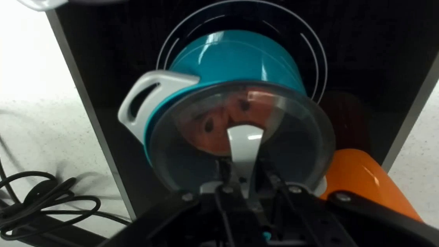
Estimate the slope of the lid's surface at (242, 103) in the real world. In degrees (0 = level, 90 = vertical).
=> 4 degrees
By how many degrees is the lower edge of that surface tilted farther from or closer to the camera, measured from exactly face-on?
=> 31 degrees farther
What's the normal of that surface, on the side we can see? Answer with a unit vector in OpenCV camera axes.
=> [-0.04, 0.57, -0.82]
